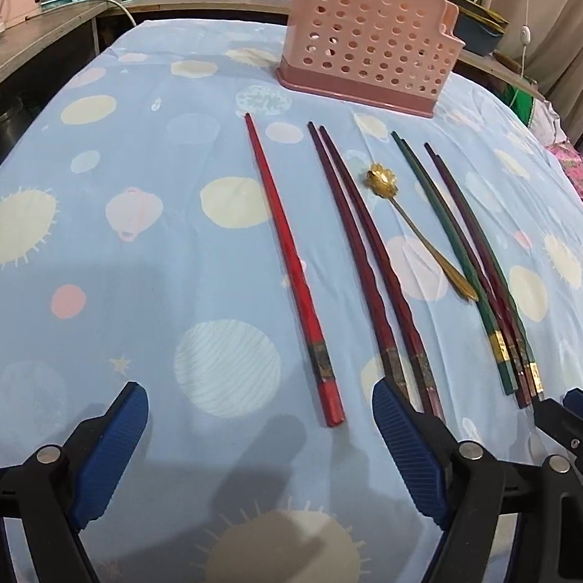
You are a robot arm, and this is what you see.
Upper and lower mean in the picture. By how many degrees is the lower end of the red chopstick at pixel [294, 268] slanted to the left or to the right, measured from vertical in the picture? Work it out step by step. Ends: lower [337, 425]; upper [245, 114]
Result: 16° to the right
